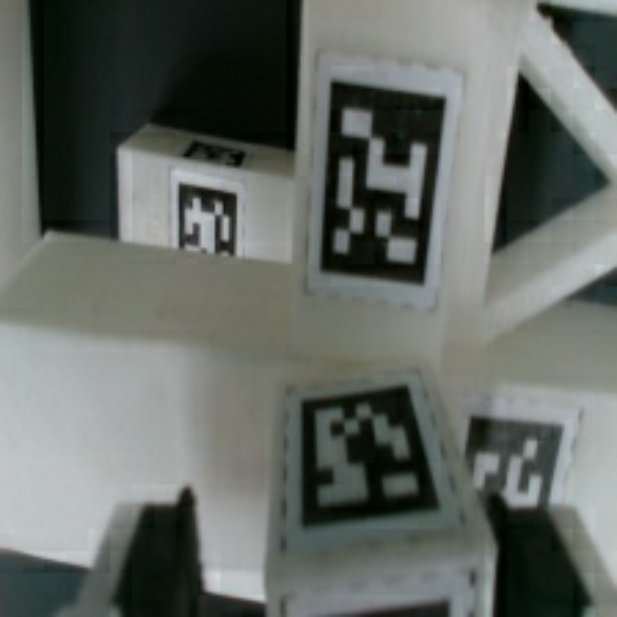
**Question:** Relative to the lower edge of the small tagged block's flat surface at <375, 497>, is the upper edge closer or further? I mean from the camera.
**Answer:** further

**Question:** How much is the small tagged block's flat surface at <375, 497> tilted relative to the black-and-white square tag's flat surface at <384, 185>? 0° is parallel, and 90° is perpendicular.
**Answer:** 89°

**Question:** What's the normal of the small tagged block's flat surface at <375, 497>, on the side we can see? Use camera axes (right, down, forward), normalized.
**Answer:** x=-0.08, y=-0.91, z=-0.41

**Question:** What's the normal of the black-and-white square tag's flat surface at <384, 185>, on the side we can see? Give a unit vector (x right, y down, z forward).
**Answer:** x=0.00, y=0.40, z=-0.92

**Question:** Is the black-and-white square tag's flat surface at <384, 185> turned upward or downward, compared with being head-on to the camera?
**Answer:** down

